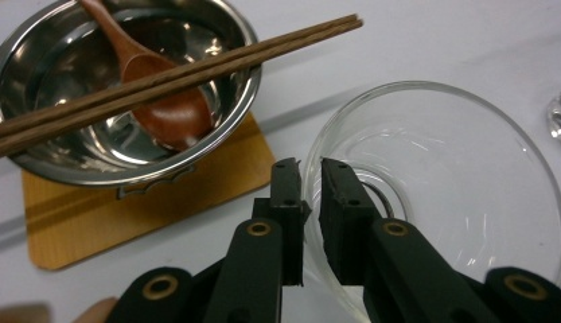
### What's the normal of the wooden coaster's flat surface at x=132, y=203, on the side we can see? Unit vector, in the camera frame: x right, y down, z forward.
(0.04, -0.43, -0.90)

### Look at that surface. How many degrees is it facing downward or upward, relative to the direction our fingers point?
43° up

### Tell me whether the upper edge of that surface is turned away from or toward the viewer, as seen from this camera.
Away

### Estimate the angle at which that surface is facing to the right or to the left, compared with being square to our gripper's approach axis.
4° right

